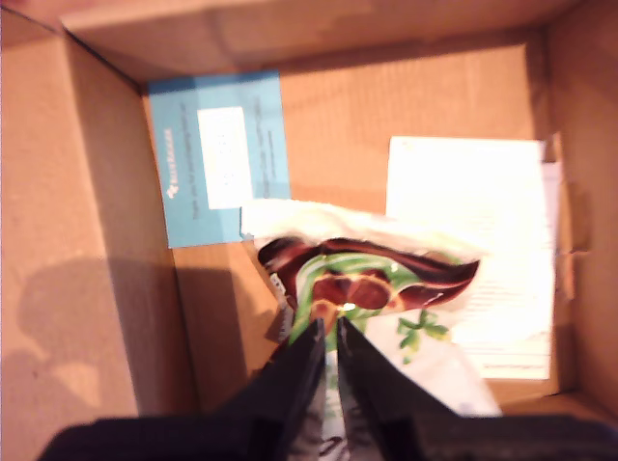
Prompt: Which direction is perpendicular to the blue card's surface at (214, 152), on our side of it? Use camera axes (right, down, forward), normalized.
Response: [0.03, 0.09, -1.00]

